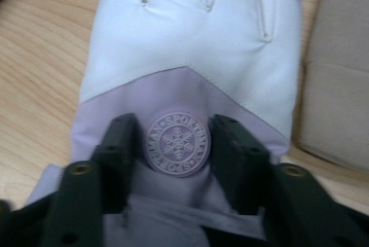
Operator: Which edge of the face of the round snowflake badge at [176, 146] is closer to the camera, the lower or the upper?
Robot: The upper edge.
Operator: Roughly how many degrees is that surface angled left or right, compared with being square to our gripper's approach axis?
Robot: Left by 1 degree.
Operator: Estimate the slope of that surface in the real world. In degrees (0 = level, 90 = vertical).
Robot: 28 degrees.
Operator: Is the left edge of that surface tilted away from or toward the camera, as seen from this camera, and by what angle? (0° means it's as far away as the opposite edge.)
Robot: Toward the camera by 6 degrees.
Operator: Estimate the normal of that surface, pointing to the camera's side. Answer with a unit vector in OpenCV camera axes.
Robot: (0.14, 0.09, -0.99)
